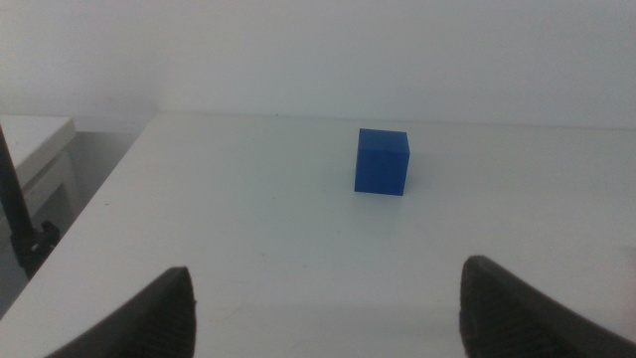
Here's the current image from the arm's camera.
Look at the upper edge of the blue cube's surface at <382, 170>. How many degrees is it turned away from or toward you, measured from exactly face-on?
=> toward by 36 degrees
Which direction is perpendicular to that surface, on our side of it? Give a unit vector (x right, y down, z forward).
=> [-0.12, 0.60, -0.79]
